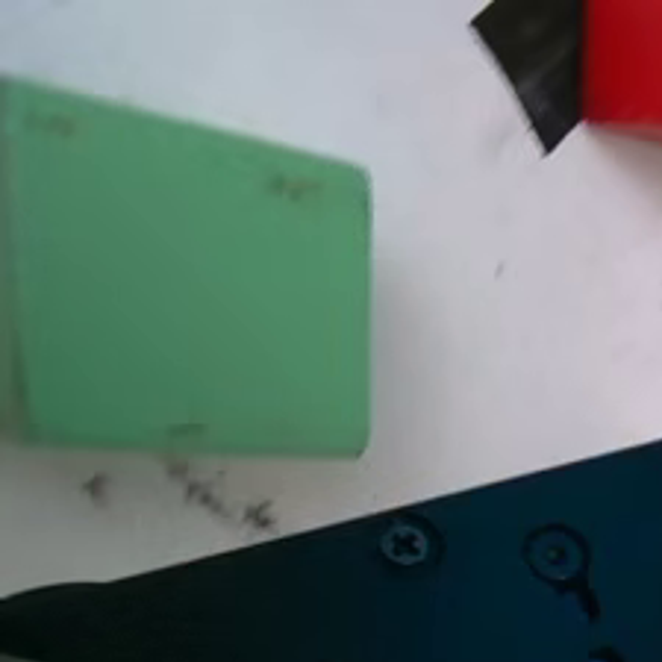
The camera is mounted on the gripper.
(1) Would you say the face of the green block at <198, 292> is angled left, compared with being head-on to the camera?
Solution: no
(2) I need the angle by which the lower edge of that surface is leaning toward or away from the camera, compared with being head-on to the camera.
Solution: 3 deg away from the camera
